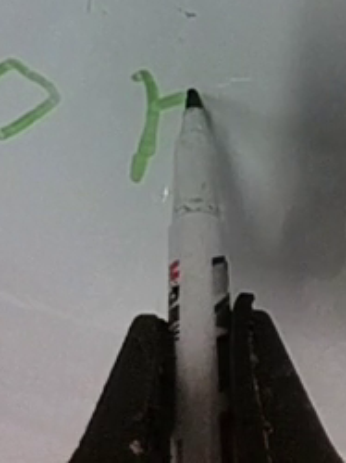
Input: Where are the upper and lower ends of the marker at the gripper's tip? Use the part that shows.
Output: (193, 89) and (204, 462)
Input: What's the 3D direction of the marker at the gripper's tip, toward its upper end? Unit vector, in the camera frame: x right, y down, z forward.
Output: [0.02, -0.62, 0.78]
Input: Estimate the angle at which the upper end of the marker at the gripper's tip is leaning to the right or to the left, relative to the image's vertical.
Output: 2° left
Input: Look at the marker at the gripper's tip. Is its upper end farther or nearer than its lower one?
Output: farther
